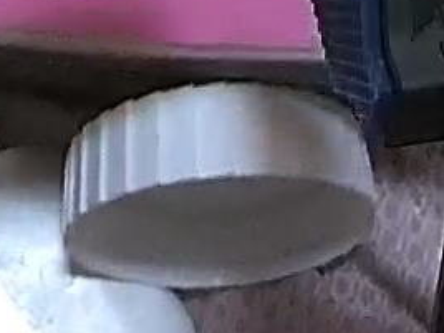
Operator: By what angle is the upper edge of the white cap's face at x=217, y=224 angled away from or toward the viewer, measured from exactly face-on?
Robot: 66 degrees toward the viewer.
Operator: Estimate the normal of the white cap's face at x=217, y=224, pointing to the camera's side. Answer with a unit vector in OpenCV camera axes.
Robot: (0.06, 0.89, -0.45)
